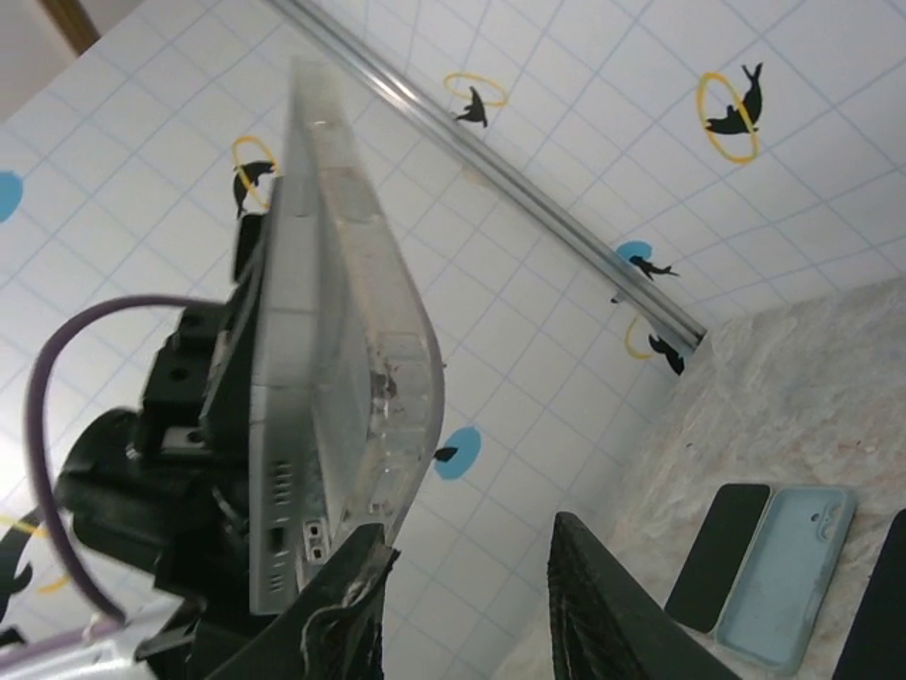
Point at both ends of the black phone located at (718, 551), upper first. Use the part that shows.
(752, 478) and (684, 626)
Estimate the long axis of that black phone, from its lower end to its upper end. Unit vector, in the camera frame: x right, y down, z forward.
(0.56, -0.77, 0.31)
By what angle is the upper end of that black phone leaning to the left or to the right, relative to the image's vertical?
25° right
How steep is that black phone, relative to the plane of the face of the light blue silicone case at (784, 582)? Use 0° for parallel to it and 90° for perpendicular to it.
0°
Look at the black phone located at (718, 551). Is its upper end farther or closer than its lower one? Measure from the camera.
farther
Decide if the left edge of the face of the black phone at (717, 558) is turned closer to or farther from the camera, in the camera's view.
farther
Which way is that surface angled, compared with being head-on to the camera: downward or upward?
up
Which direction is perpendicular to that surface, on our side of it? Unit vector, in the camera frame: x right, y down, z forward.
(-0.79, -0.60, -0.08)
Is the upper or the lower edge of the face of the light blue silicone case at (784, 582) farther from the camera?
upper
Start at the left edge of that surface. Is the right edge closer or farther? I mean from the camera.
closer
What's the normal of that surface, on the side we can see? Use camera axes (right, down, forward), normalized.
(-0.79, -0.61, -0.08)
